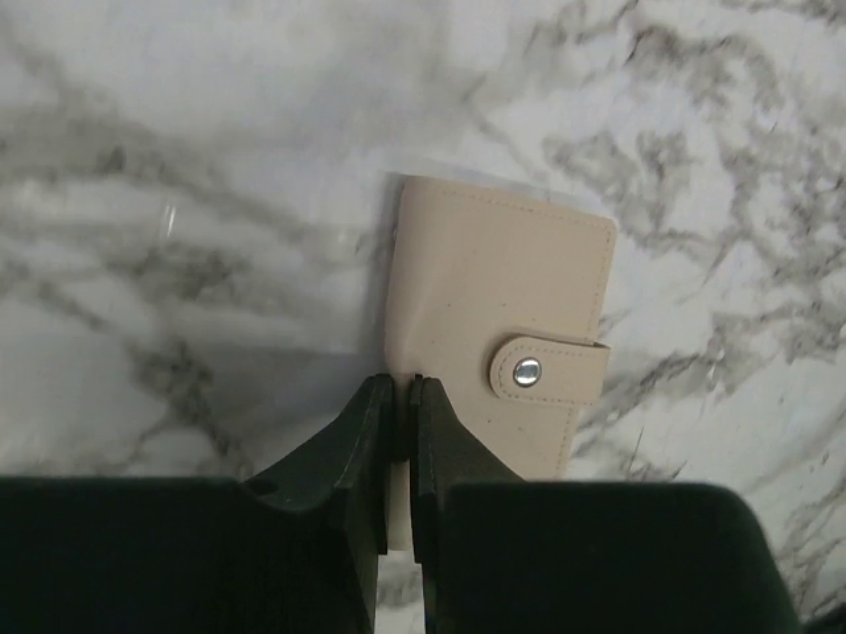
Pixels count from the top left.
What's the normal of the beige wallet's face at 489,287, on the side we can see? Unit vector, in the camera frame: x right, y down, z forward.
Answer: x=0.34, y=0.20, z=-0.92
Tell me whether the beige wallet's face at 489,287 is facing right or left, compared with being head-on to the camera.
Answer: Right.
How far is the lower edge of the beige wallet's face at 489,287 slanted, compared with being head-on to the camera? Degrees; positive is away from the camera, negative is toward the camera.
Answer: 10
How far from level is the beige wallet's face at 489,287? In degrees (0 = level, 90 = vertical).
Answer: 6°.
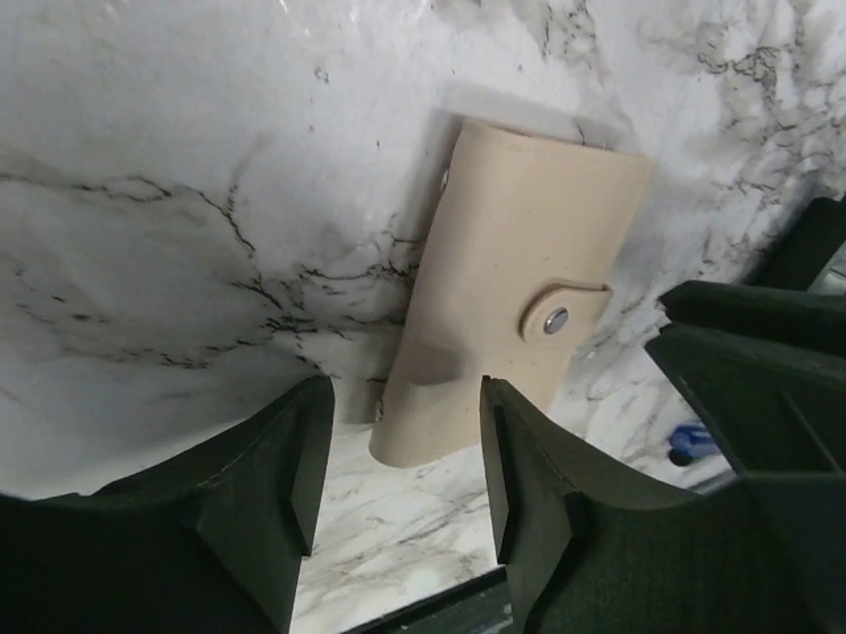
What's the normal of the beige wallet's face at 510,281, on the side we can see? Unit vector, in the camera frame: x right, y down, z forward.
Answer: x=0.55, y=0.50, z=-0.67
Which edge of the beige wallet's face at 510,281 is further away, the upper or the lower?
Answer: Lower.
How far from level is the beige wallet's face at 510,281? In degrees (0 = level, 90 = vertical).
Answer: 3°.
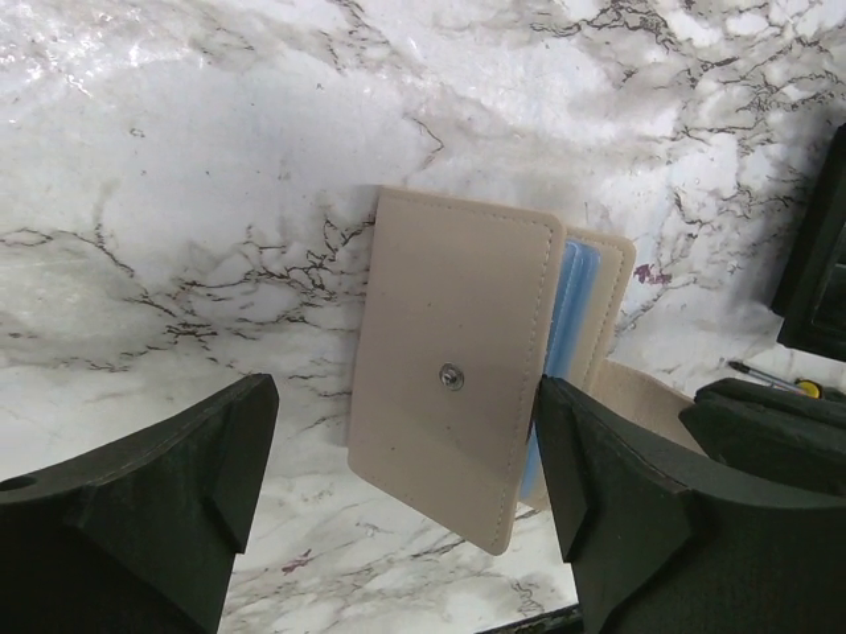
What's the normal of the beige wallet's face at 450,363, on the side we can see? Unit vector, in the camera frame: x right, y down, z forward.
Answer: x=-0.62, y=0.12, z=-0.77
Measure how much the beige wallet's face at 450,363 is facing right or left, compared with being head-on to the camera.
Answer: 36° left.
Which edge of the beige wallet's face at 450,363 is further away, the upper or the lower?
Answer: Lower.
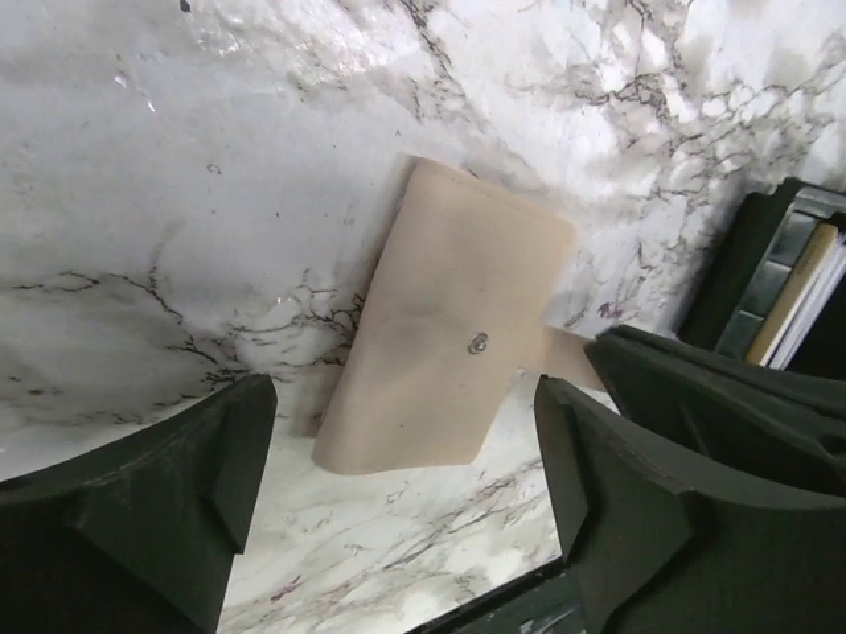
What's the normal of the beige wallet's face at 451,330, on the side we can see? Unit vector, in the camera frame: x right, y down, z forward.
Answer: x=0.49, y=0.38, z=-0.79
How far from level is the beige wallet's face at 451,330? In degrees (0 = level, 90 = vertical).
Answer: 9°.
